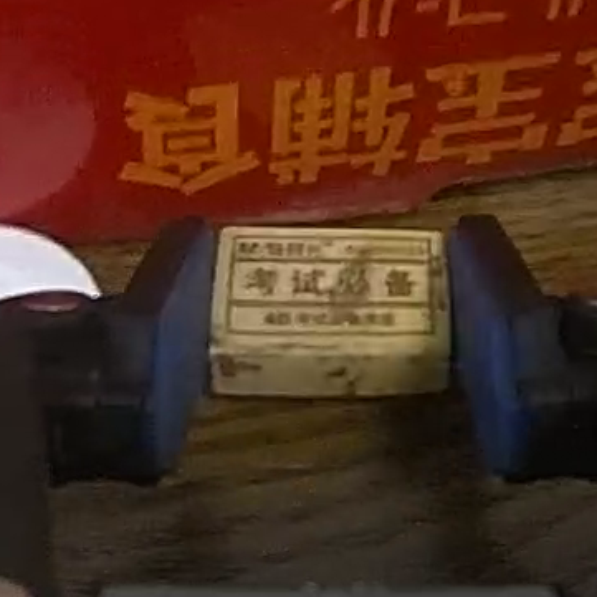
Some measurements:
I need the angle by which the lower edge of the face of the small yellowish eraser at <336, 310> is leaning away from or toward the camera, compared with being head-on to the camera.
30° toward the camera

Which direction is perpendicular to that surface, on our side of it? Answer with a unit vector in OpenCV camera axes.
(-0.02, -0.50, -0.86)

